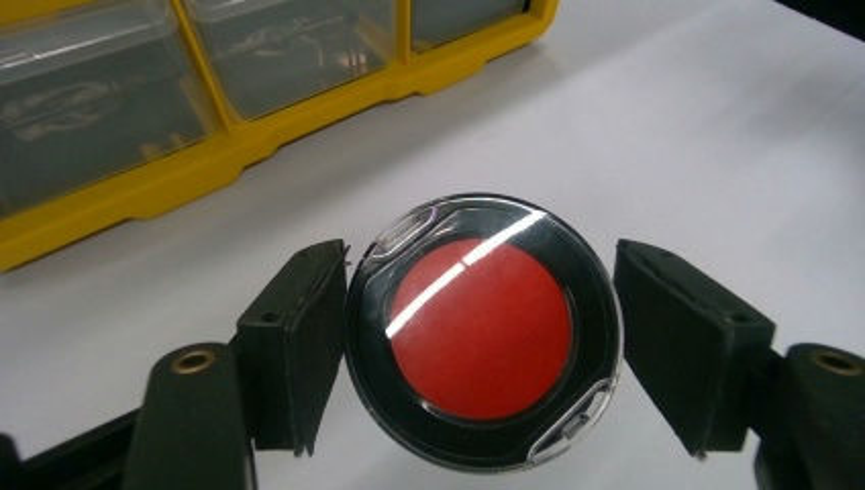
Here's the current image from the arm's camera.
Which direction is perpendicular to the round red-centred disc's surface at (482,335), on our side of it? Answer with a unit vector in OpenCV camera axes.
(0.00, -0.33, -0.94)
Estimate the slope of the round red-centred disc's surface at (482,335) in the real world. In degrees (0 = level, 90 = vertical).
14 degrees
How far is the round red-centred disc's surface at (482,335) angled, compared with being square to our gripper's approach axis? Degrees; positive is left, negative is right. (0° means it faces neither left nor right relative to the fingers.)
0
